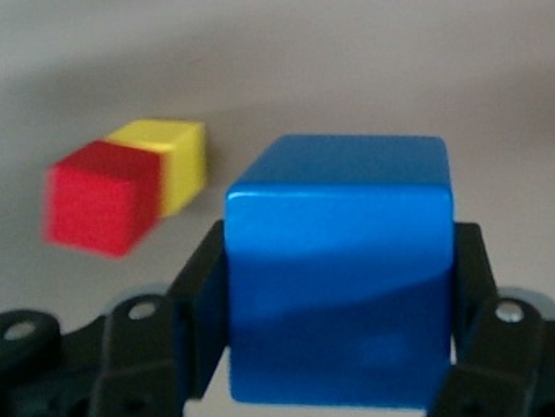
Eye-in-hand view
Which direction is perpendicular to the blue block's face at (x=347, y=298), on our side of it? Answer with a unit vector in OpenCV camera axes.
[-0.22, 0.28, -0.93]
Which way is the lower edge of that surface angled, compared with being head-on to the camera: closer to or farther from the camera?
Farther
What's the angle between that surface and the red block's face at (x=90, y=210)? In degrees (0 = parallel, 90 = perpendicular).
9°
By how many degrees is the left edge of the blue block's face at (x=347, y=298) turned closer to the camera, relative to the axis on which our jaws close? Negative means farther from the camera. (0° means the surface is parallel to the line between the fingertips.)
-3
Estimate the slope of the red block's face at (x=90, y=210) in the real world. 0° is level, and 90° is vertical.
6°
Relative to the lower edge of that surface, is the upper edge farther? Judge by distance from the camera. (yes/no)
No
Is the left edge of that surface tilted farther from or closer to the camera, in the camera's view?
Farther
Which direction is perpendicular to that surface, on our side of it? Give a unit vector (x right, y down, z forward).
[-0.35, 0.34, -0.87]
